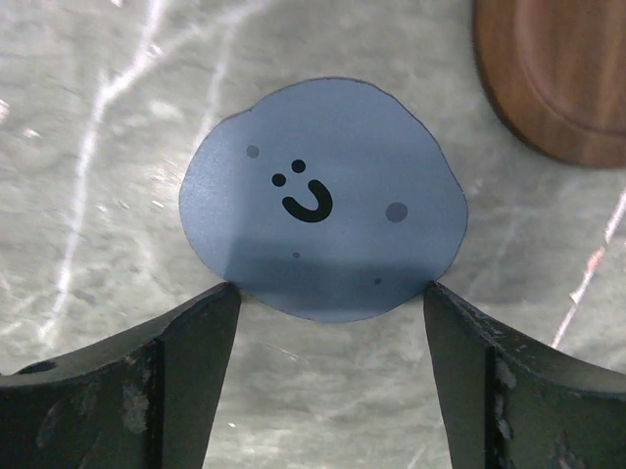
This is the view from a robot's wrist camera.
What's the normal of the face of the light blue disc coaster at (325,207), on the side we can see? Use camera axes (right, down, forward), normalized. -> (-0.07, 0.46, -0.89)
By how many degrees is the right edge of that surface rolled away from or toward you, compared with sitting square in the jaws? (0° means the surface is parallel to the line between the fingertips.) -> 0 degrees.
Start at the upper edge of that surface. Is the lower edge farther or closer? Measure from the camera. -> Farther.
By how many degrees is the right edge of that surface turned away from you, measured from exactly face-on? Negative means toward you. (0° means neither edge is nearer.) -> -3
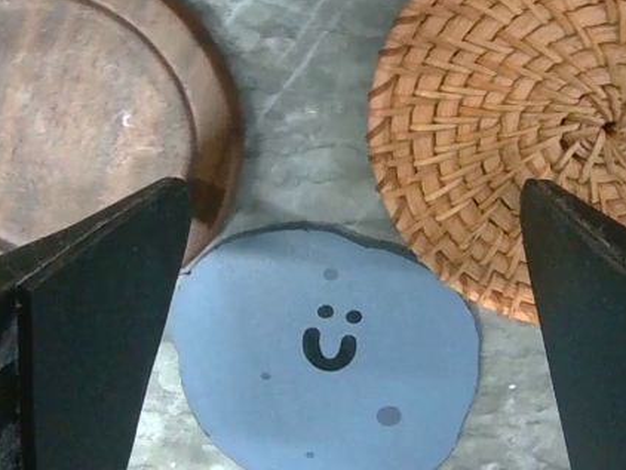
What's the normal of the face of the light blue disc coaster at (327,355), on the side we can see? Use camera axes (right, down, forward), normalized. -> (-0.11, 0.47, -0.87)
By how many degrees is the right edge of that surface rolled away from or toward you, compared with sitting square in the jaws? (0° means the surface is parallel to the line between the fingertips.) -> Toward by 1 degree.
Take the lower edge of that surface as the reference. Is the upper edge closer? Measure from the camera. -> Yes.
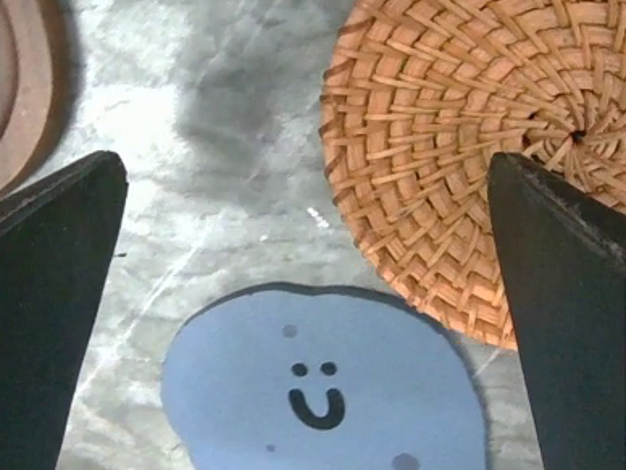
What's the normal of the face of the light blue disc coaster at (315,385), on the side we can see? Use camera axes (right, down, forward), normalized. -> (-0.16, 0.47, -0.87)
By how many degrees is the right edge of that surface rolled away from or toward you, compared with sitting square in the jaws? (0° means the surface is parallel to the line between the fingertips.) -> Toward by 8 degrees.
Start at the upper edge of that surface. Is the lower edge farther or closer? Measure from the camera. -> Farther.
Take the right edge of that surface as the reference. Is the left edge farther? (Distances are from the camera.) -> Yes.
